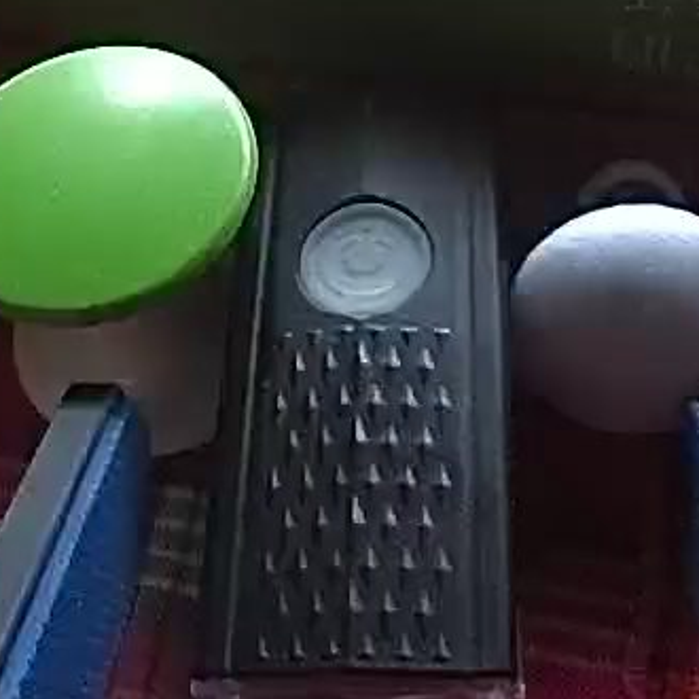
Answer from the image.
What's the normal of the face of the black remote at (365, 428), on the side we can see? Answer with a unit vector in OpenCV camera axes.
(-0.07, -0.48, -0.87)

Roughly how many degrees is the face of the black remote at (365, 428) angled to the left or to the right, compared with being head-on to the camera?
Left by 4 deg

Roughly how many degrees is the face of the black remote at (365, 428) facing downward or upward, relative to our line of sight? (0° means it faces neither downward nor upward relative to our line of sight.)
Up by 25 deg

